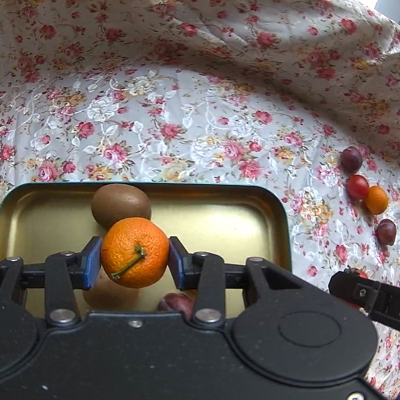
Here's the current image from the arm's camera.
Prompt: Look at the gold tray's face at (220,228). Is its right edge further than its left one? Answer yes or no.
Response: Yes.

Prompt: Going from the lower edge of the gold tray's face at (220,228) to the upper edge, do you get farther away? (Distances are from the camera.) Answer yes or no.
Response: Yes.

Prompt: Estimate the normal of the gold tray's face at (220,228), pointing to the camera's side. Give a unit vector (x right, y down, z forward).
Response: (0.17, -0.29, -0.94)

